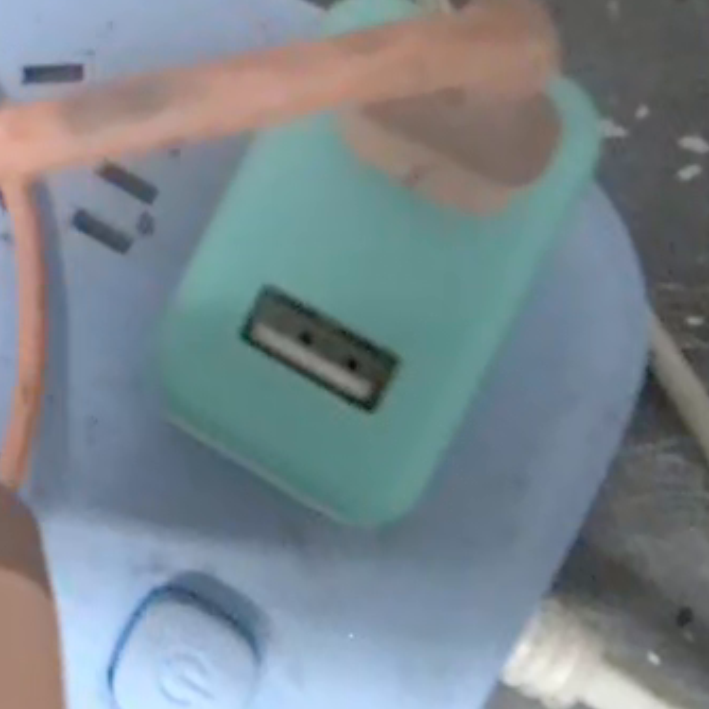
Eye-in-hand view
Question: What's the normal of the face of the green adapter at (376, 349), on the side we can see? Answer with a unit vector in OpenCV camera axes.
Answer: x=0.00, y=0.00, z=-1.00

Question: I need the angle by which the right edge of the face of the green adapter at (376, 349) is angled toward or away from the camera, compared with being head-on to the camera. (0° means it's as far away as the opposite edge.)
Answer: away by 1 degree

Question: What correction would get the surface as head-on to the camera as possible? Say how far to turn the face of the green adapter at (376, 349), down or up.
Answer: 0 degrees

